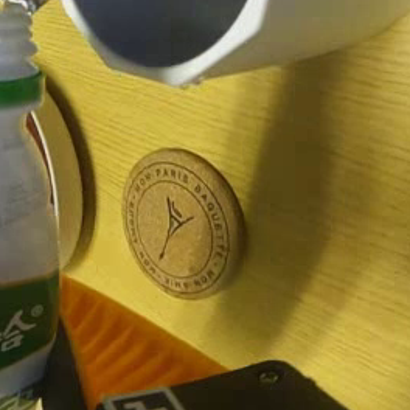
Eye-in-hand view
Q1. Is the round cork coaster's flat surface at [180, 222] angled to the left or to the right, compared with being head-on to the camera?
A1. Left

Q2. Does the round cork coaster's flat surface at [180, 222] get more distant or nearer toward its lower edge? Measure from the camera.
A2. More distant

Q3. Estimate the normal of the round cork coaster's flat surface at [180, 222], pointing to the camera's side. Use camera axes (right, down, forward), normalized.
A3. [-0.66, 0.27, -0.70]

